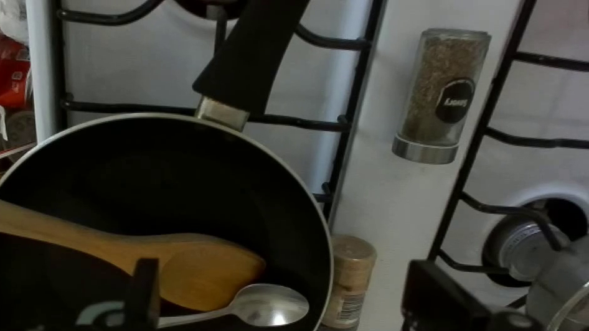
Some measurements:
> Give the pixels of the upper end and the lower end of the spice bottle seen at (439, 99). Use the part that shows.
(458, 29) and (422, 162)
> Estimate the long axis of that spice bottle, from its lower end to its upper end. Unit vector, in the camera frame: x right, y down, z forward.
x=0.12, y=-0.95, z=-0.30
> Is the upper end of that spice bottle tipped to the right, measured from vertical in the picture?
yep
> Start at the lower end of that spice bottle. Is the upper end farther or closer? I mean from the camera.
closer
